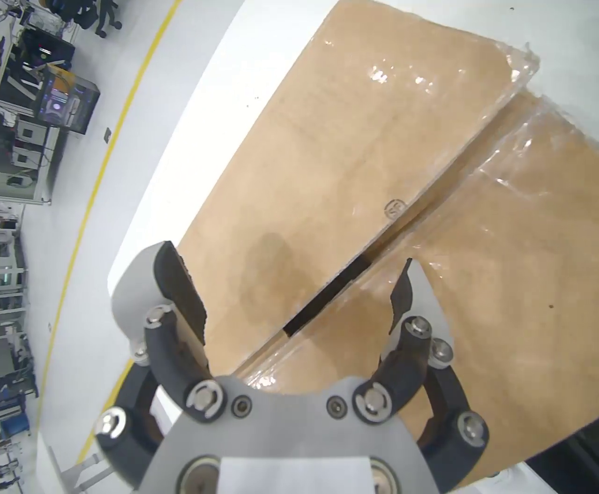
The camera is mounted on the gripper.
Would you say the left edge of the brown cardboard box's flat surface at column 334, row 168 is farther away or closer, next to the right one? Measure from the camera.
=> Farther away.
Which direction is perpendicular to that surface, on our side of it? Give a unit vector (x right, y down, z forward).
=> [-0.44, 0.02, -0.90]
